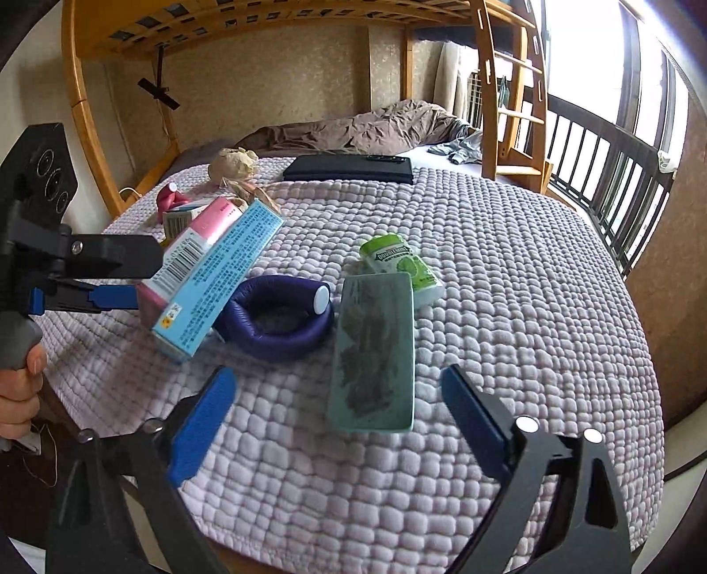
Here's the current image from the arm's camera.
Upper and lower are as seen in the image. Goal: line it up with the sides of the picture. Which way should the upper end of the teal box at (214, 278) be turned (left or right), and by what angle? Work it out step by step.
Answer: Ends: upper (268, 207); lower (166, 354)
Result: Turn it left by 35°.
